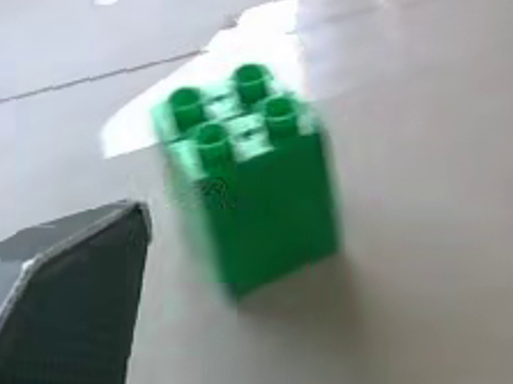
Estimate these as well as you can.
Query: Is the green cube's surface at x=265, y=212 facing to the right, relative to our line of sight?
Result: Yep
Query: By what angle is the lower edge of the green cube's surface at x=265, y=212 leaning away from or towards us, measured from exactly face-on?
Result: 39° away
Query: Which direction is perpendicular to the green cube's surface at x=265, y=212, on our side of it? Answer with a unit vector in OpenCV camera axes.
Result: x=0.33, y=0.57, z=-0.75
